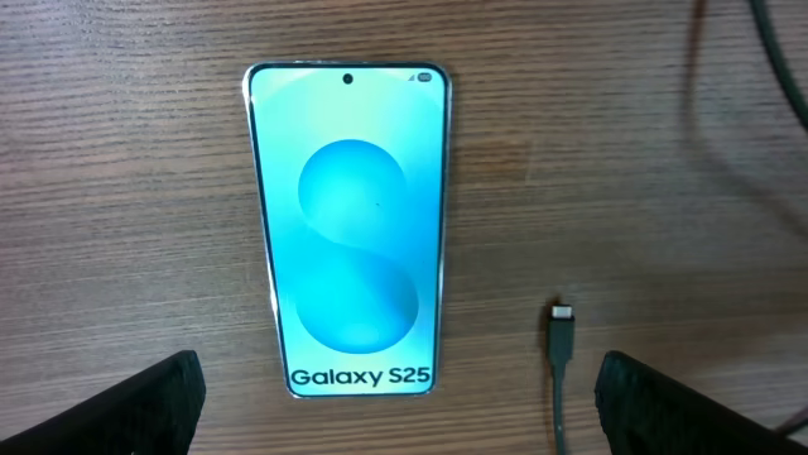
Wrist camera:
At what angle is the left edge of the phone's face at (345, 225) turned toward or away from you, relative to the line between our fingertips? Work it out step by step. Normal (right, down, forward): [0.06, 0.37, -0.93]
Line between the fingertips: [1.00, 0.01, 0.00]
Result: 4 degrees toward me
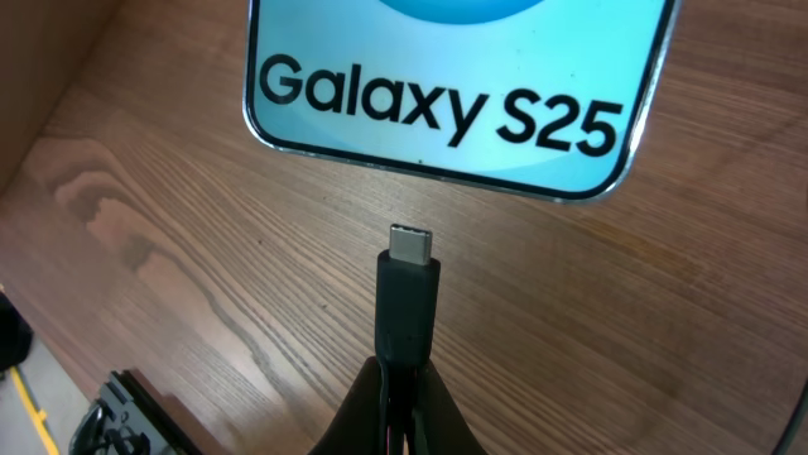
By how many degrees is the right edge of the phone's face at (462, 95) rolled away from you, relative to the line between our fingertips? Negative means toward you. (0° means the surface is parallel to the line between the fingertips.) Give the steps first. Normal (right, down, forward): [-0.19, 0.16, -0.97]
Line between the fingertips: [1.00, 0.01, 0.00]
Result: -11
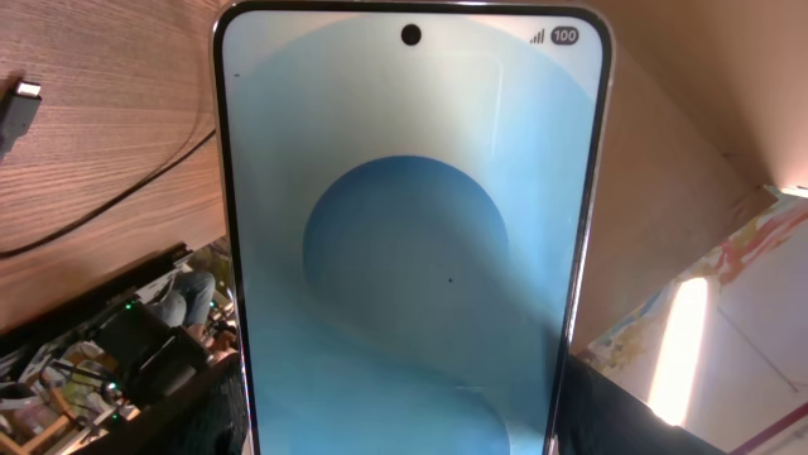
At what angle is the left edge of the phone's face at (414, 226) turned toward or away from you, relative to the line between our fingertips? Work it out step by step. Normal (right, down, forward): [-0.01, 0.27, -0.96]
Line between the fingertips: [1.00, 0.01, 0.00]
Result: 0 degrees
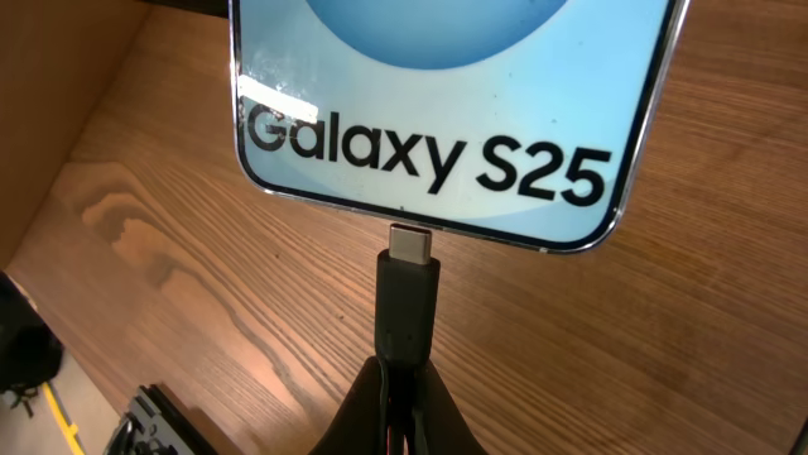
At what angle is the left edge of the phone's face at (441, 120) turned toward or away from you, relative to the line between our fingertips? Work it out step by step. Normal (right, down, forward): [-0.25, 0.26, -0.93]
Line between the fingertips: [1.00, 0.01, 0.00]
Result: 15 degrees away from me
